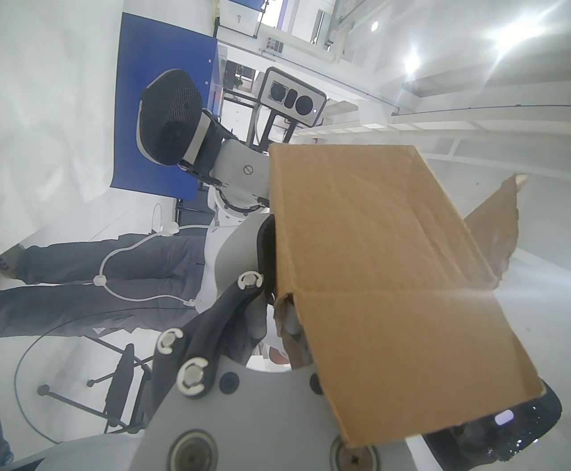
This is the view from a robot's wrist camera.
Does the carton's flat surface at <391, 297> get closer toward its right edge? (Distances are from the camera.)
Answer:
no
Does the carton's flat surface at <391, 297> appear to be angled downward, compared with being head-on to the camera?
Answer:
no
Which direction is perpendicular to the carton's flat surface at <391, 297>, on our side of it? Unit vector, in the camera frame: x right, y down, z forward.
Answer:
x=0.07, y=-0.57, z=-0.82
